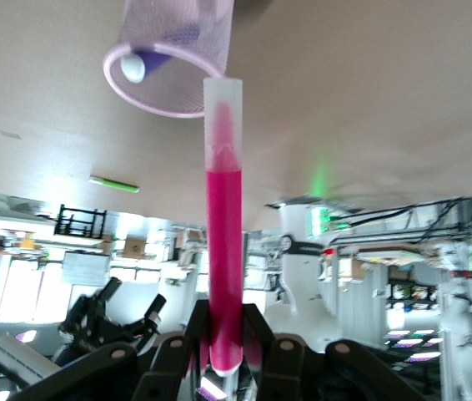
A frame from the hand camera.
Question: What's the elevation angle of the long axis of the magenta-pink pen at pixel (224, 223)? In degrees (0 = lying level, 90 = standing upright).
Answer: 67°

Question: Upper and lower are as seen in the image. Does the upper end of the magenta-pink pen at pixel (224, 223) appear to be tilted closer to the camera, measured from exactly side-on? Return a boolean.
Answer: true

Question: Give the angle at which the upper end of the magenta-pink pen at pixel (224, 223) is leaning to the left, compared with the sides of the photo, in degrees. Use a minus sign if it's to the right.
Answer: 1

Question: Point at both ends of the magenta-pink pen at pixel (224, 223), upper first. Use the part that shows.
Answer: (223, 78) and (226, 376)

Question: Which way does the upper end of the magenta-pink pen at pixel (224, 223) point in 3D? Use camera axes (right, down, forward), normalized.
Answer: (0.00, -0.99, -0.14)

